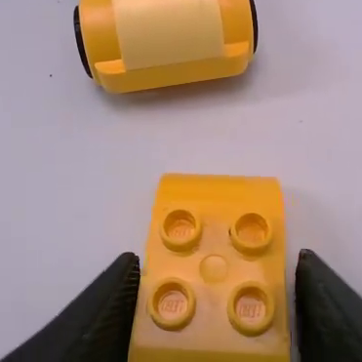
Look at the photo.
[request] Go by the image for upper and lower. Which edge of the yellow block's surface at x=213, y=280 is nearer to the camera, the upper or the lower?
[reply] the lower edge
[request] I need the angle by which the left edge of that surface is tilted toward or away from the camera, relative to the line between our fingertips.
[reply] 1° toward the camera
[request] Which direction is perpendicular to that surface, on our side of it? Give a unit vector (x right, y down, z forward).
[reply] (-0.07, -0.42, -0.90)
